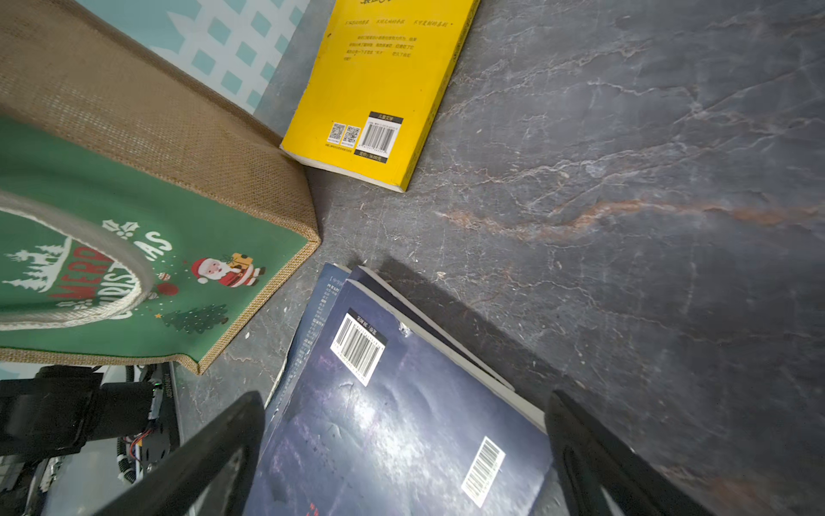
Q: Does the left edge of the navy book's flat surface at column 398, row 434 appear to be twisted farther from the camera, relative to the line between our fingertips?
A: Yes.
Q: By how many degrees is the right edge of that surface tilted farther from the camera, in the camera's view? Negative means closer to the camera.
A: -34
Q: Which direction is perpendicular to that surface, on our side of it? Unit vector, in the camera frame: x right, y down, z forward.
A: [-0.52, -0.26, -0.81]
